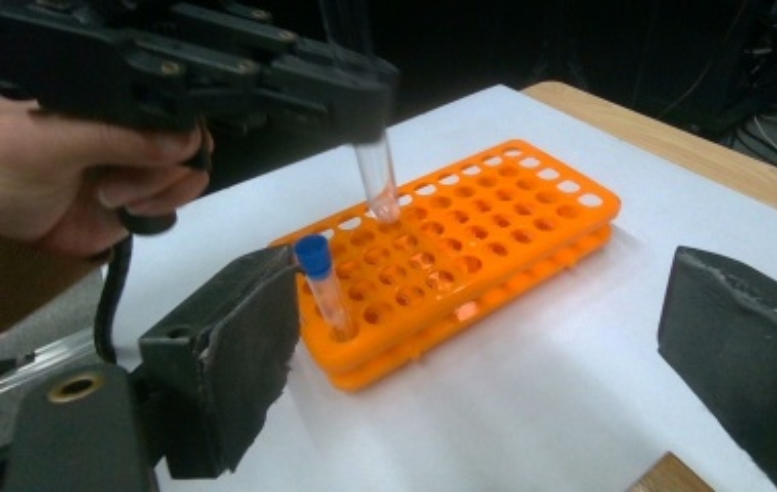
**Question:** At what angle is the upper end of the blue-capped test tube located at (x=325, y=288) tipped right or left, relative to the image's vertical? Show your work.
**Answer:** Ends: upper (x=306, y=236); lower (x=345, y=340)
Result: left by 21°

